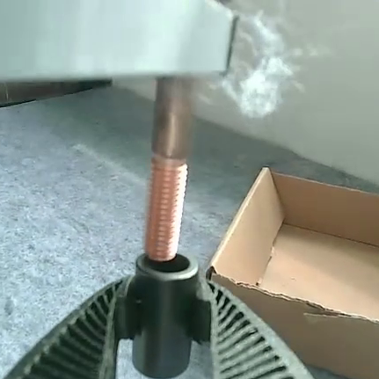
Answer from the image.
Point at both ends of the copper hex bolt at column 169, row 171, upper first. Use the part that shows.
column 177, row 77 and column 161, row 261
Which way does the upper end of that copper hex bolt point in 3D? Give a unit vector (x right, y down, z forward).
(0.11, -0.93, -0.34)
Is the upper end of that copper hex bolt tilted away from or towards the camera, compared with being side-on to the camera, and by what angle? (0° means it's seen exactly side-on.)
19° towards
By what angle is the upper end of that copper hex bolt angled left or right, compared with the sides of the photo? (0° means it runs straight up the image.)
5° right
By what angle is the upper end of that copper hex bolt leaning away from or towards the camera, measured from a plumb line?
9° away
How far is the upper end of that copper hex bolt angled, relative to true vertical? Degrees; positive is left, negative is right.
-4
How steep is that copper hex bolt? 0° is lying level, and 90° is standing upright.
81°
